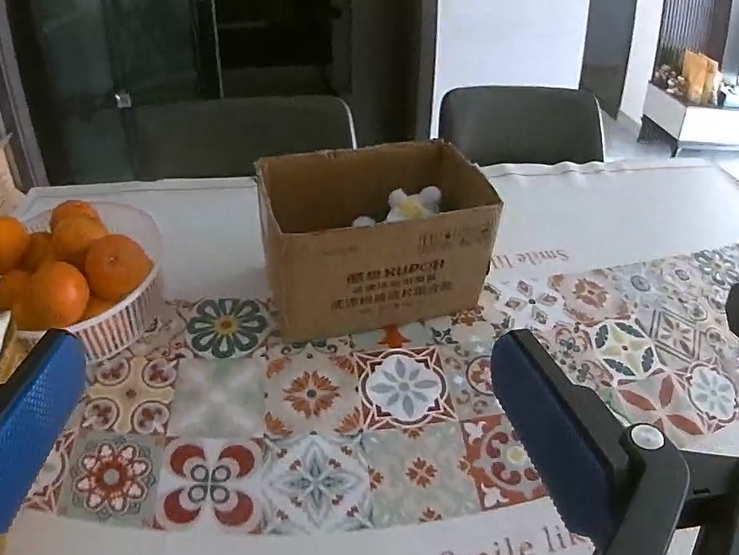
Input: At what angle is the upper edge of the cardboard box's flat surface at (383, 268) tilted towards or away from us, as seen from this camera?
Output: 43° towards
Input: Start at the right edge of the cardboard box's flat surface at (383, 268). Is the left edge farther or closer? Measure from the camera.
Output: closer
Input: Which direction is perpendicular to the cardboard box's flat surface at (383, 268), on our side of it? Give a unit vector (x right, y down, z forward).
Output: x=0.28, y=0.67, z=-0.69
